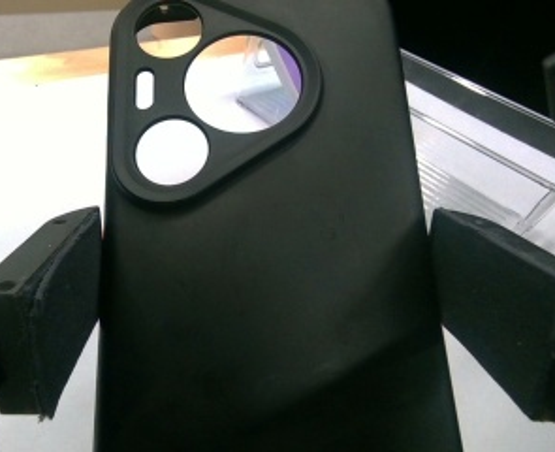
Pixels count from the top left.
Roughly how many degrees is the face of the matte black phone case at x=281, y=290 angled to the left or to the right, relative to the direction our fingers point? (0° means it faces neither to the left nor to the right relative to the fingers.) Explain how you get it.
Normal (right, down, forward): (0.09, -0.21, -0.97)
Fingers: (-0.13, -0.30, 0.95)
Result: 3° left.
